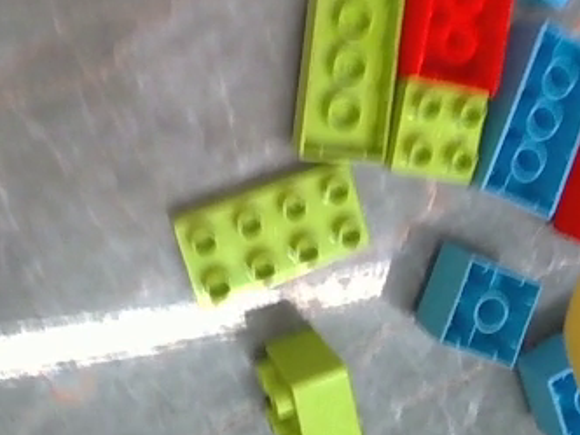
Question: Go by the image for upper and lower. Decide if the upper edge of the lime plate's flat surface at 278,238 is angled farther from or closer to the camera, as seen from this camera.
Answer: Closer.

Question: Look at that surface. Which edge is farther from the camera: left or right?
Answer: Right.

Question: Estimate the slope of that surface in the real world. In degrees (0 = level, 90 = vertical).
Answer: 2 deg.

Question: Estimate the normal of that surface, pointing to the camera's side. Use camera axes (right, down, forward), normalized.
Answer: [0.29, 0.22, -0.93]

